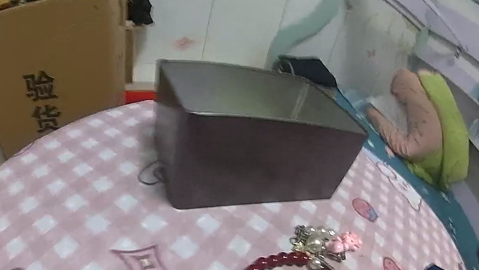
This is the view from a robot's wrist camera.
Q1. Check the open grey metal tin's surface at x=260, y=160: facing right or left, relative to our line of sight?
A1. Right.

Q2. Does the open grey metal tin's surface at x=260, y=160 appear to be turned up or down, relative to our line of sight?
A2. Down.

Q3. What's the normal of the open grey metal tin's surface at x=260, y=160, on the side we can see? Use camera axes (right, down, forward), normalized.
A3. [0.36, 0.55, -0.75]

